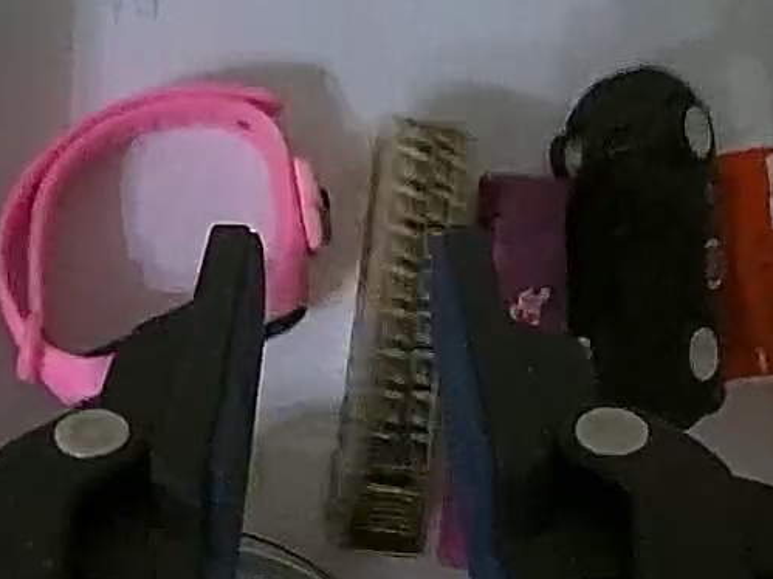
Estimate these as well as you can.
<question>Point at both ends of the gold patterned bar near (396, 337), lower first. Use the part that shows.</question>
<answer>(373, 553) and (415, 119)</answer>
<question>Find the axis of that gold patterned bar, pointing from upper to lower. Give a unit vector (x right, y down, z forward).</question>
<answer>(-0.09, 0.99, -0.13)</answer>
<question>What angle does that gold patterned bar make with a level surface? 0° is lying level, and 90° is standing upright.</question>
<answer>1 degree</answer>
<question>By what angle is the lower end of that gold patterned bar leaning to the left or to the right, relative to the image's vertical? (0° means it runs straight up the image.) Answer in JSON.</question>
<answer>{"direction": "left", "degrees": 6}</answer>
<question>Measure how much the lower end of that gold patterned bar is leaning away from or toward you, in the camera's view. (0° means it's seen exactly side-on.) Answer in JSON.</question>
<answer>{"direction": "toward", "degrees": 5}</answer>
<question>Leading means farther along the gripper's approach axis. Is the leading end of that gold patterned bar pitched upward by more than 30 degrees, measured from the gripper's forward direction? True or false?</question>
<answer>true</answer>
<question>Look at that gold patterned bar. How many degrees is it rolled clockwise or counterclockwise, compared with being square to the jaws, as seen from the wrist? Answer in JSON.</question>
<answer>{"direction": "CW", "degrees": 8}</answer>
